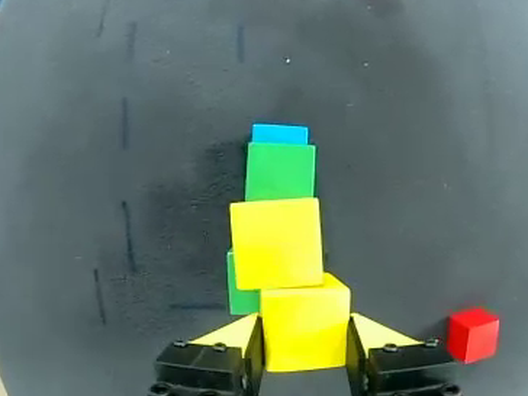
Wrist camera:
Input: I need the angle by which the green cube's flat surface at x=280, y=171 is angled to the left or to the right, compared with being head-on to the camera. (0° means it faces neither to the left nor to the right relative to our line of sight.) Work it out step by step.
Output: Normal (right, down, forward): (-0.01, 0.02, -1.00)
Result: 3 deg to the right
